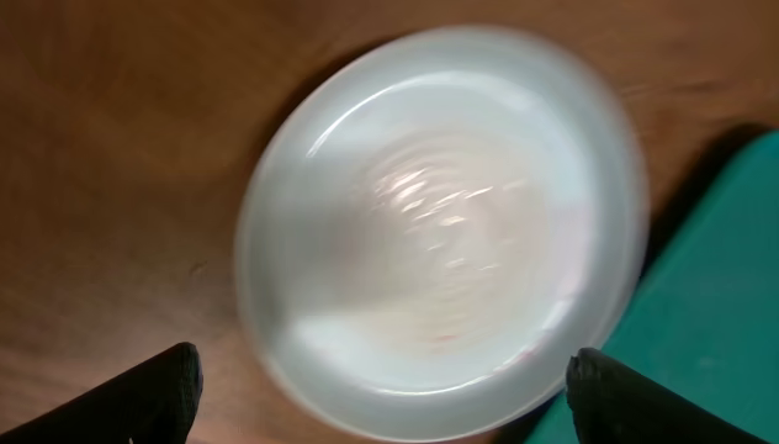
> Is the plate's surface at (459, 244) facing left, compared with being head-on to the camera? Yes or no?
no
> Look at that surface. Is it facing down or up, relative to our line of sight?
down
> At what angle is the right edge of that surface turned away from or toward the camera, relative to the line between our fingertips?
away by 13°
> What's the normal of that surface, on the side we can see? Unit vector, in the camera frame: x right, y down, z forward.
[0.24, 0.25, -0.94]
